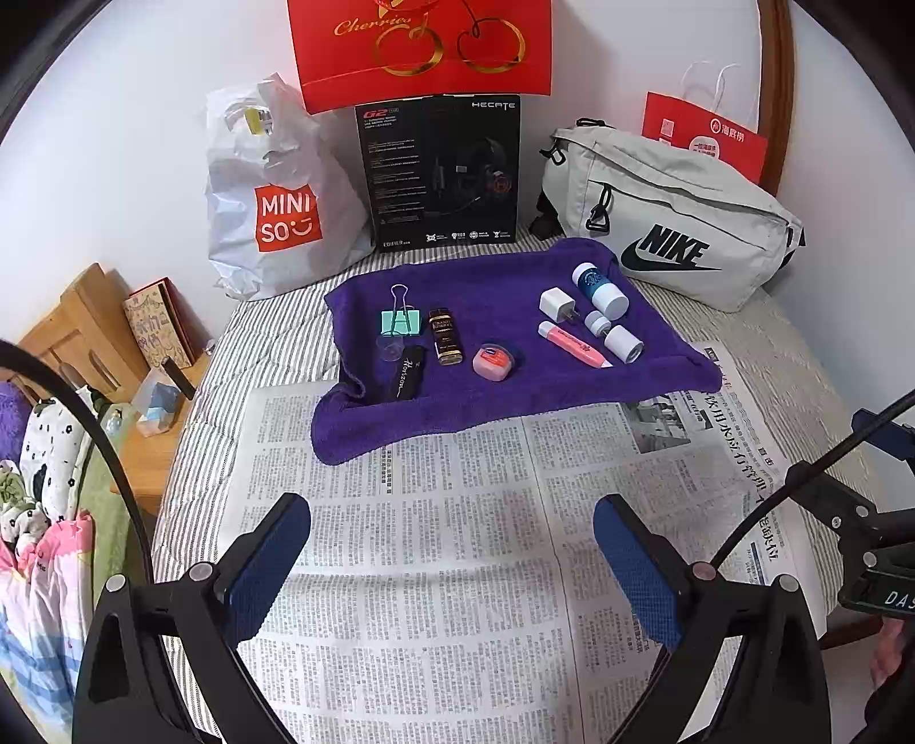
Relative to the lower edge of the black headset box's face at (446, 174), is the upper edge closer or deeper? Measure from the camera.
closer

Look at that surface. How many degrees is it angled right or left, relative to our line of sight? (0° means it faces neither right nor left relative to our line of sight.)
right by 4 degrees

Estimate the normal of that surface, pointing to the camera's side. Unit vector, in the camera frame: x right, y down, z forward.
(0.10, 0.74, -0.66)

